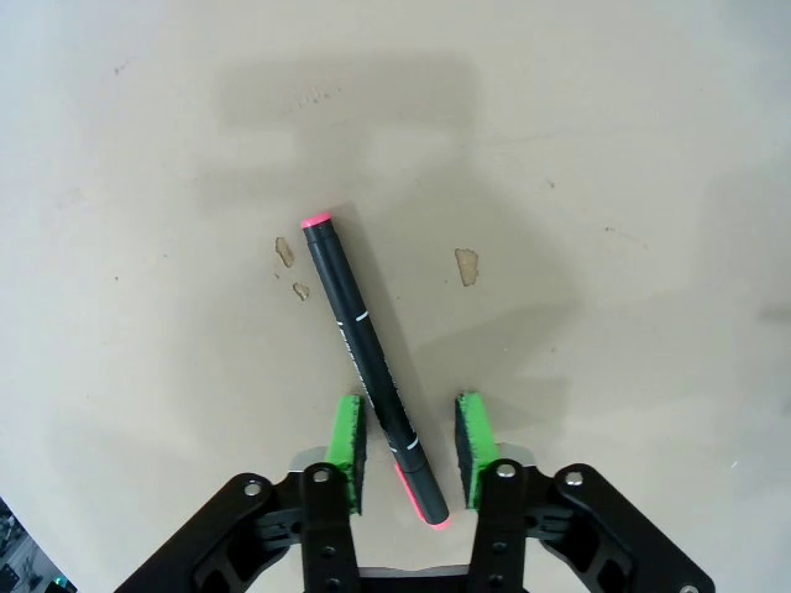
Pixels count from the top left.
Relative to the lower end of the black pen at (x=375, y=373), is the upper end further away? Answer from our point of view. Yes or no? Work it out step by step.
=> Ends: upper (x=314, y=216); lower (x=440, y=529)
Axis, lower to upper (right, down, forward): (-0.32, -0.90, -0.28)
Result: No.
